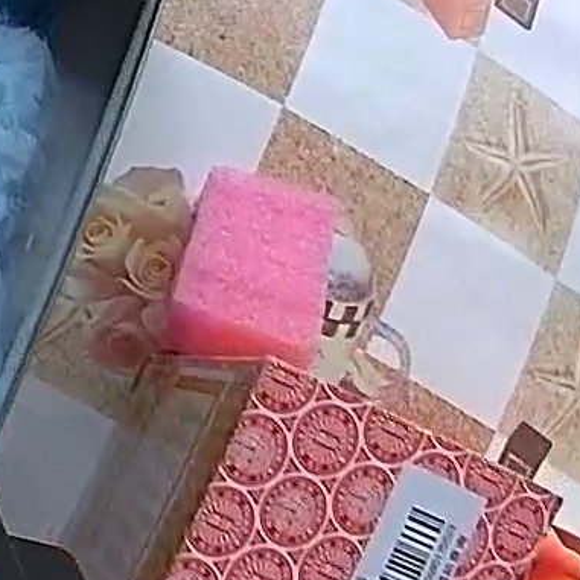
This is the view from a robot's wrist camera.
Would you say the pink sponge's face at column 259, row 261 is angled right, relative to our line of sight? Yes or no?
Yes.
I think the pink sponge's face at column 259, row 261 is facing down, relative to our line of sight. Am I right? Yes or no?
No.
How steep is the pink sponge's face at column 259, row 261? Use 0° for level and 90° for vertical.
40°.
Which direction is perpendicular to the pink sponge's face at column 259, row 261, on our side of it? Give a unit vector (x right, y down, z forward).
[0.32, -0.66, -0.68]
